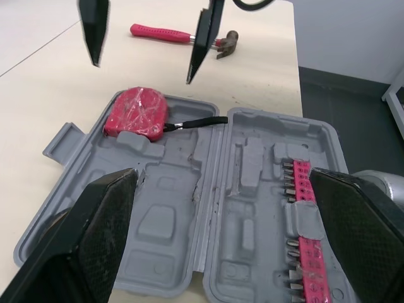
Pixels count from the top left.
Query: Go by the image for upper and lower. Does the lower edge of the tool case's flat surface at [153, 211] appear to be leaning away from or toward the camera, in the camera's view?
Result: Toward.
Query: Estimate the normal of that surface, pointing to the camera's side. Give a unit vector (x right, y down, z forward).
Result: x=0.06, y=-0.65, z=-0.76
